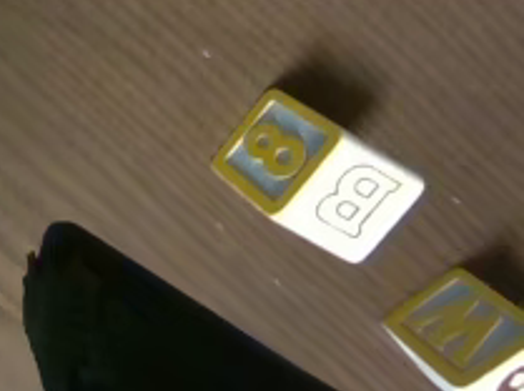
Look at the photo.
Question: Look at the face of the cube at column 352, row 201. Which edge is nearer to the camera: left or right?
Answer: Left.

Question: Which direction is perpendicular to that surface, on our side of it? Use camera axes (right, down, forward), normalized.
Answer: [0.51, 0.46, -0.72]

